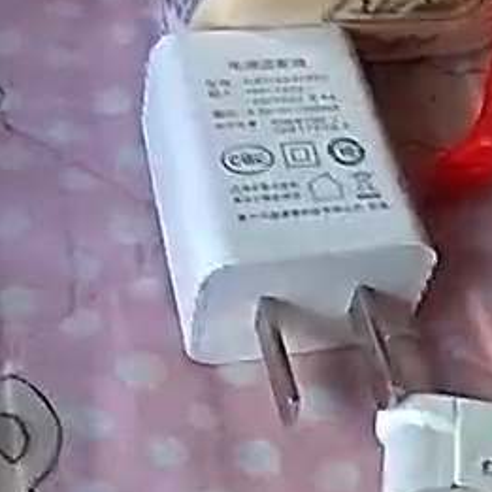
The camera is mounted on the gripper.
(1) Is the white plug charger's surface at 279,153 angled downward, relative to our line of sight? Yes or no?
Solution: No.
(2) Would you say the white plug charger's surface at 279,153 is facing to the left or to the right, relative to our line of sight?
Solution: Right.
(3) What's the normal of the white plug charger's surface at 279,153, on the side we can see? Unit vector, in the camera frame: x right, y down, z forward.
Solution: [0.12, -0.60, -0.79]
